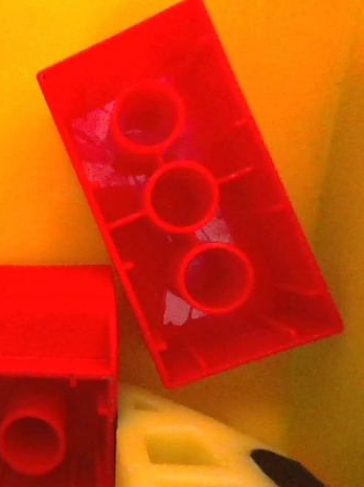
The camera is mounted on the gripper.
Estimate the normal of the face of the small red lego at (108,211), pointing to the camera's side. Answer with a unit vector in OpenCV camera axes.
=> (0.22, 0.11, -0.97)
